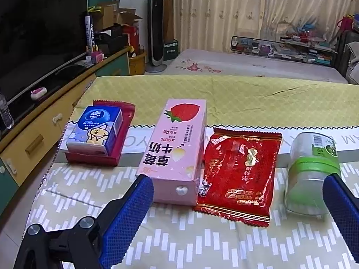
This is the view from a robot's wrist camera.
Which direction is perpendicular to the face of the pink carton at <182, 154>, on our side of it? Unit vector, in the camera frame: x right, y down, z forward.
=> [-0.09, -0.76, -0.64]
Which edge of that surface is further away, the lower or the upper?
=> the upper edge
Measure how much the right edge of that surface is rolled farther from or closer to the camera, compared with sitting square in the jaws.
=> 3° farther from the camera
